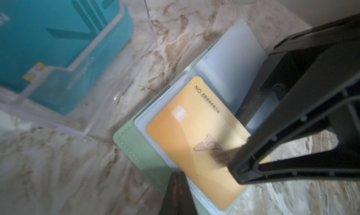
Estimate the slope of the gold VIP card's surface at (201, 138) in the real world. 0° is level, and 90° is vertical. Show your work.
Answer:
Normal (right, down, forward): [0.03, 0.02, -1.00]
Up: [0.26, -0.28, -0.92]
Result: 22°
